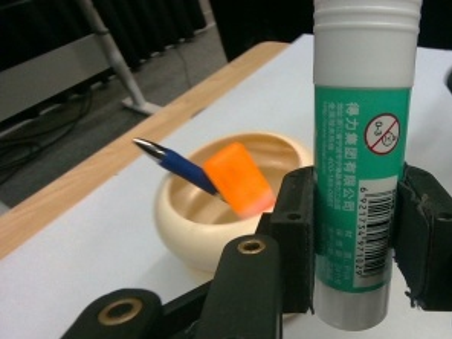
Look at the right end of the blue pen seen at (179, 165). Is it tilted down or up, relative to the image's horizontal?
Down.
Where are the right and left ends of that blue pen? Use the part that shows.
(219, 190) and (135, 137)
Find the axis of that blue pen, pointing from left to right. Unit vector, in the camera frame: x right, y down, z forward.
x=0.81, y=0.56, z=0.19
